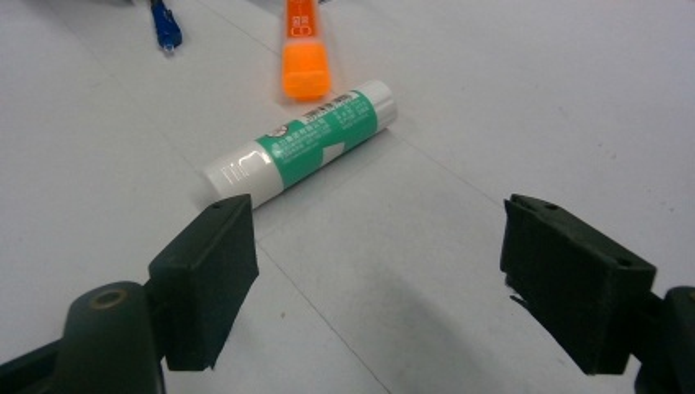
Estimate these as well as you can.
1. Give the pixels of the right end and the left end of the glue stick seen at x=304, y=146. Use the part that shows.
x=394, y=97 and x=214, y=196
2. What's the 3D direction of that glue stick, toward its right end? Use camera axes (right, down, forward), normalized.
x=0.79, y=-0.51, z=0.35
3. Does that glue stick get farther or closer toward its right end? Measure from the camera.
farther
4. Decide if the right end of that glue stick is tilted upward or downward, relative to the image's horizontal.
up
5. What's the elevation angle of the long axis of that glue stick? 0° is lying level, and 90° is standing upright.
2°
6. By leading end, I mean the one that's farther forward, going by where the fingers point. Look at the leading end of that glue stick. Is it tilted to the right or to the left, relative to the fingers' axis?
right
